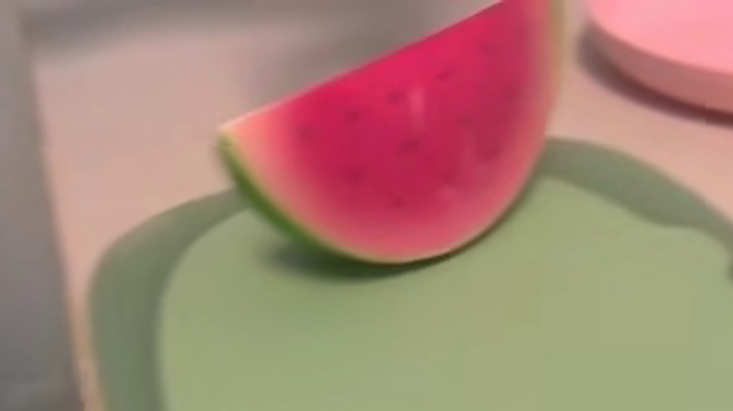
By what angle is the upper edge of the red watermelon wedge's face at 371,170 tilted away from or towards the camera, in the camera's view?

towards by 4 degrees

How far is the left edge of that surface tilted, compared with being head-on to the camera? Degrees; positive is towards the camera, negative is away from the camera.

28

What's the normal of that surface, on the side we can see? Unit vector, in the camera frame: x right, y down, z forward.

(0.47, 0.09, -0.88)

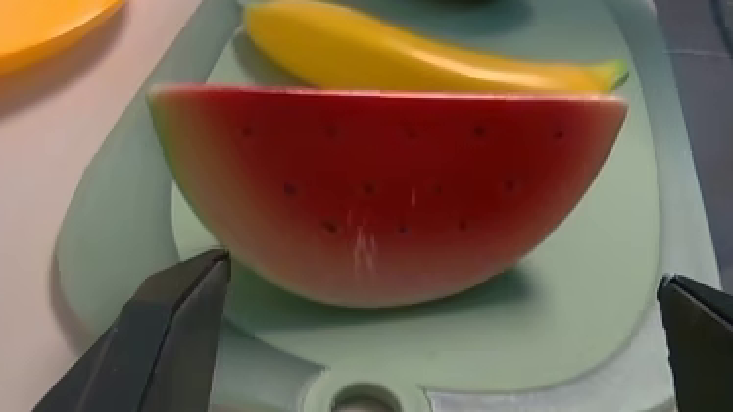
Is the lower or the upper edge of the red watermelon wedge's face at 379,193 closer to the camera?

upper

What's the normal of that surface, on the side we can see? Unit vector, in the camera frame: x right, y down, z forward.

(0.22, 0.34, -0.91)

